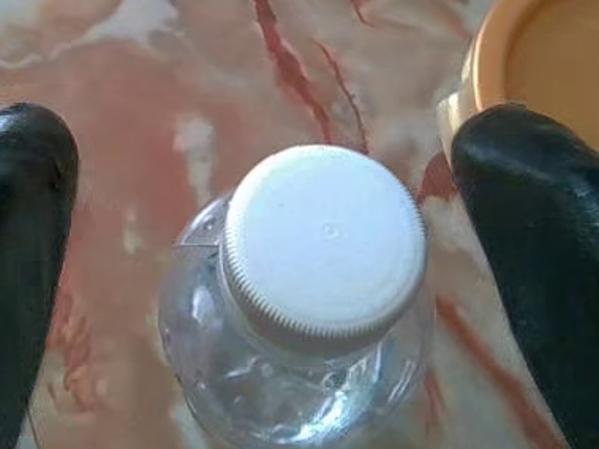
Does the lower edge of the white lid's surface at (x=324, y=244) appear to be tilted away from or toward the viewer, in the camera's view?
toward
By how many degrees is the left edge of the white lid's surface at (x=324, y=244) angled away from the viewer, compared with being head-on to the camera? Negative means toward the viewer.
-10
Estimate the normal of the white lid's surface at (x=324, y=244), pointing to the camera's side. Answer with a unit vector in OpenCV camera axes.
(0.13, -0.33, -0.93)
